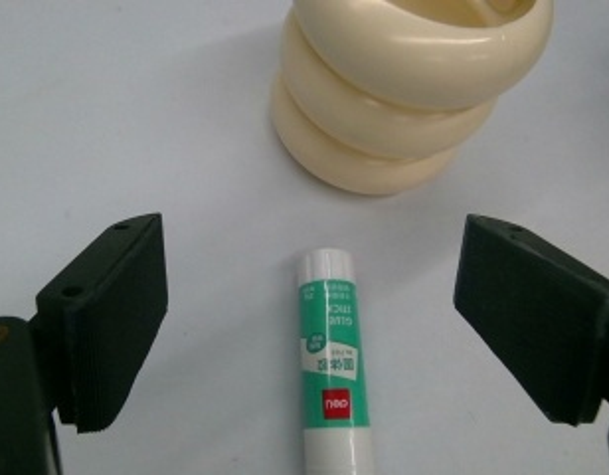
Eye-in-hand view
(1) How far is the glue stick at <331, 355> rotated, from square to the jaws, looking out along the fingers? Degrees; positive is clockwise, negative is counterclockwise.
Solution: -2
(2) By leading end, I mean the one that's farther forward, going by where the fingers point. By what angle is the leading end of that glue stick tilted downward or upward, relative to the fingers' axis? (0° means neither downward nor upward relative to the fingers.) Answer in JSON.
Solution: {"direction": "up", "degrees": 51}
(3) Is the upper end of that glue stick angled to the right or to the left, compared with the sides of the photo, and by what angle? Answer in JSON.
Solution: {"direction": "left", "degrees": 4}
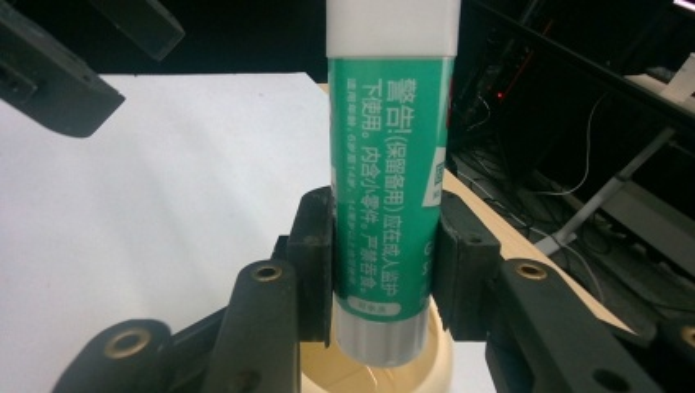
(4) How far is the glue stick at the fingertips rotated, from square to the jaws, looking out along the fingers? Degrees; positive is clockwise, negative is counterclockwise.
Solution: 1
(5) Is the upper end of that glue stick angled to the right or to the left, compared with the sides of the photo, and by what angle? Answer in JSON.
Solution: {"direction": "right", "degrees": 3}
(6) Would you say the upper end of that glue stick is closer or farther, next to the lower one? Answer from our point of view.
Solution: closer
